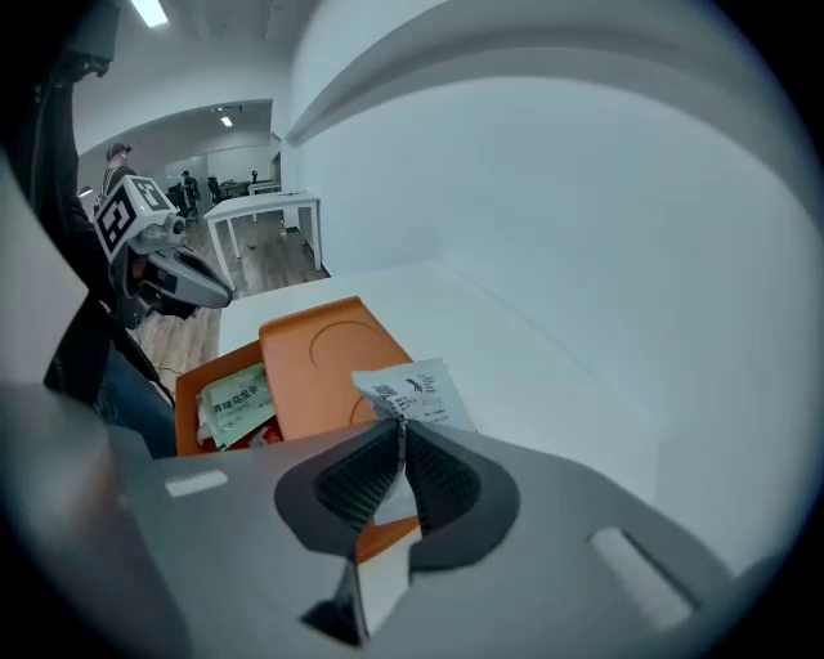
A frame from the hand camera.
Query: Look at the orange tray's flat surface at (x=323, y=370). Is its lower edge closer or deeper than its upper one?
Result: closer
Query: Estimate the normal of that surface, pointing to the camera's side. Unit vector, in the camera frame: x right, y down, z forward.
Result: [0.15, -0.72, -0.68]
